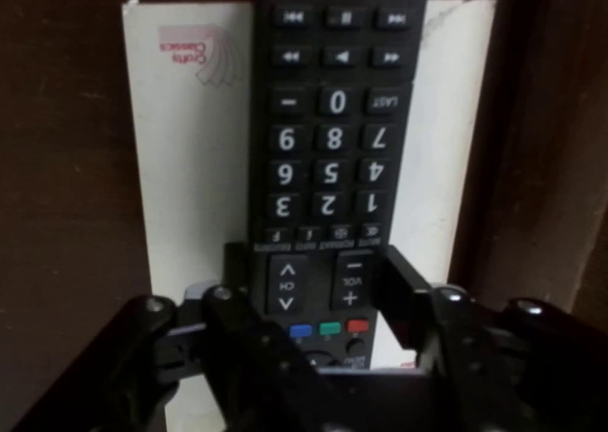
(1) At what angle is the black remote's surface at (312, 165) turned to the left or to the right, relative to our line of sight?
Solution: right by 20°
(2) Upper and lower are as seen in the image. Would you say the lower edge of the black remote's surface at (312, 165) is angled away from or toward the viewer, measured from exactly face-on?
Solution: away
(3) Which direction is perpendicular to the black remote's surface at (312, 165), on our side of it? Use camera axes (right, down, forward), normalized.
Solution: x=0.31, y=0.34, z=-0.89
